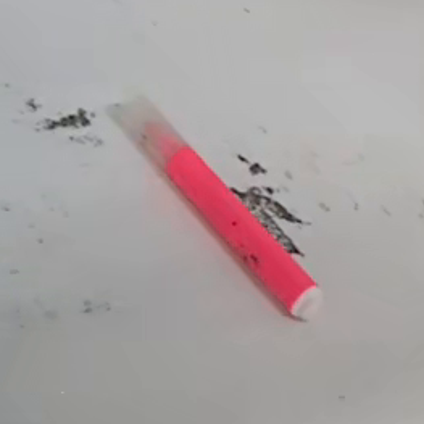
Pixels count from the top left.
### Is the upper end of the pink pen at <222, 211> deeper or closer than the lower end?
Deeper.

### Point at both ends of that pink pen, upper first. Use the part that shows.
<123, 100> and <314, 313>

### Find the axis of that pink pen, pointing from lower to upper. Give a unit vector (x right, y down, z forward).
(-0.52, -0.58, 0.62)

